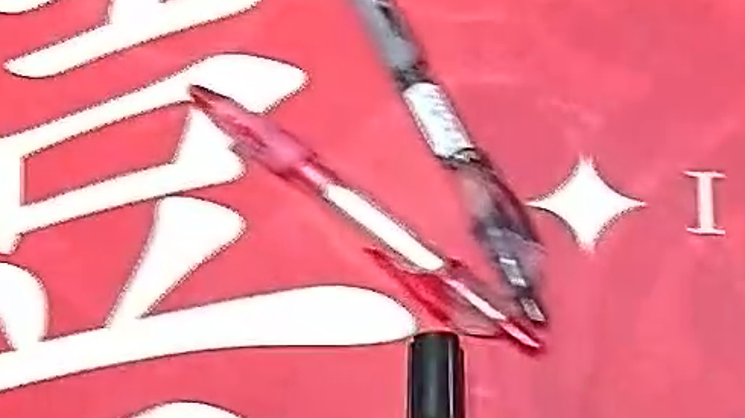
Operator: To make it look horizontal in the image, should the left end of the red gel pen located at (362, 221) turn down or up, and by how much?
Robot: turn it down by 40°
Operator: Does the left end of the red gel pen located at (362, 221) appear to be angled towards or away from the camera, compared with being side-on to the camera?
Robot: away
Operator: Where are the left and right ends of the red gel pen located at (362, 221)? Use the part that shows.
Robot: (192, 85) and (528, 364)
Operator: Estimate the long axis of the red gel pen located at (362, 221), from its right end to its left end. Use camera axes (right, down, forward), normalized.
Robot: (-0.67, -0.57, 0.48)
